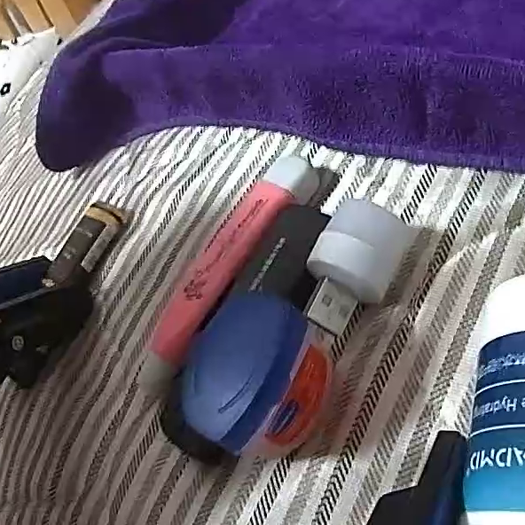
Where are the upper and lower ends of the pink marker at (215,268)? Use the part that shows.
(299,155) and (142,388)
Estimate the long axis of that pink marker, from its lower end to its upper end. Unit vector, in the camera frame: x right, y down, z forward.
[0.57, -0.80, 0.20]
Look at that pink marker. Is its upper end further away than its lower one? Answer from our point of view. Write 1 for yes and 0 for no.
1
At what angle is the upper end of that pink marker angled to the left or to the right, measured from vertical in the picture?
34 deg right
